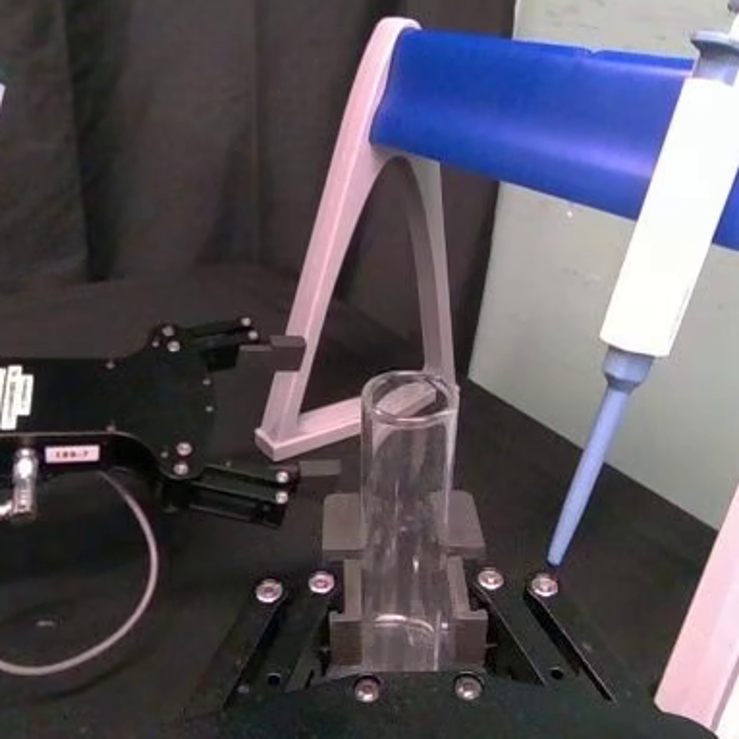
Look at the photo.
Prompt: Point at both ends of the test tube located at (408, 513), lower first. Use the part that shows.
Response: (408, 671) and (407, 371)

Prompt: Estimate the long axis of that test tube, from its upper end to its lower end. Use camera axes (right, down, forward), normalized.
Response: (0.01, 0.93, 0.37)

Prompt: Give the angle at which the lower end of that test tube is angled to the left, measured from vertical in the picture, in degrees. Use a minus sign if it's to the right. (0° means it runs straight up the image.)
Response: 0

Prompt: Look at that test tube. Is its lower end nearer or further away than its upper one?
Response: further away

